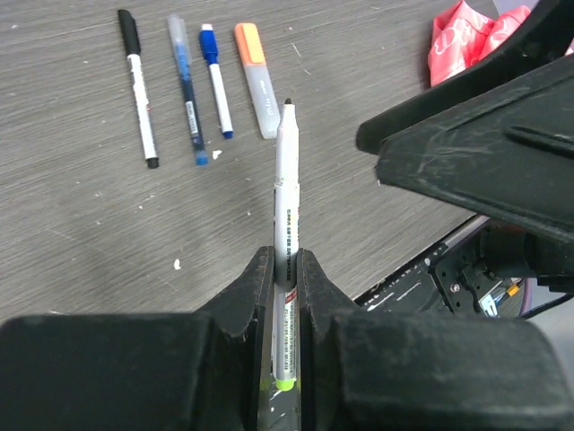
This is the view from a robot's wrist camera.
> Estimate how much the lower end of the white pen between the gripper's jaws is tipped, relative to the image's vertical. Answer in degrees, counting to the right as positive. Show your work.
Ends: lower <284, 390>; upper <288, 99>
Result: -1
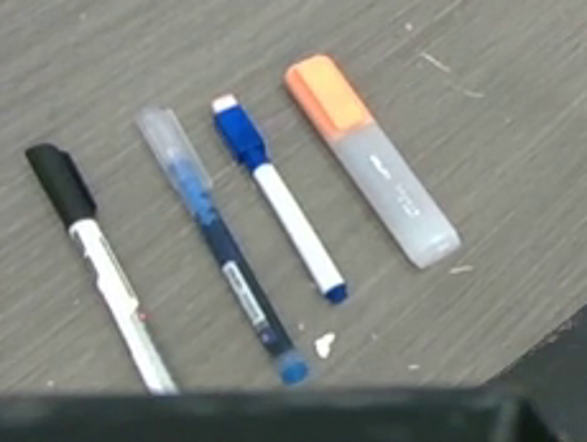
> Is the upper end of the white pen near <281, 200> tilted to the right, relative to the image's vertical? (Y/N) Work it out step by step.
Ends: upper <218, 98>; lower <342, 299>
Result: N
